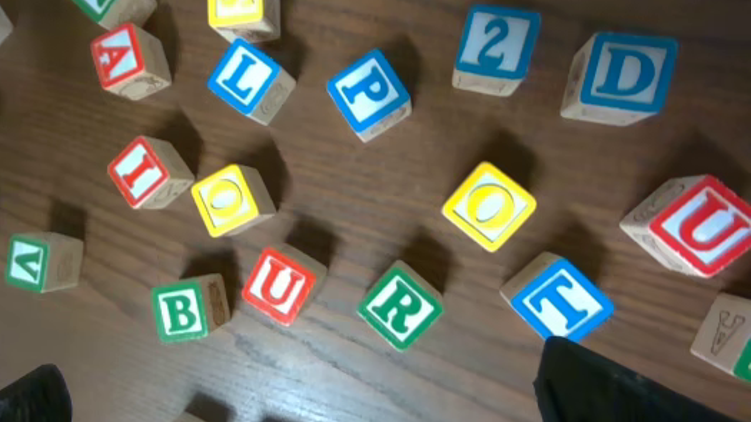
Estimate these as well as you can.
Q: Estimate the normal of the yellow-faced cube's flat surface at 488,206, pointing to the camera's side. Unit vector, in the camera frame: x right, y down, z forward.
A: x=-0.12, y=0.01, z=-0.99
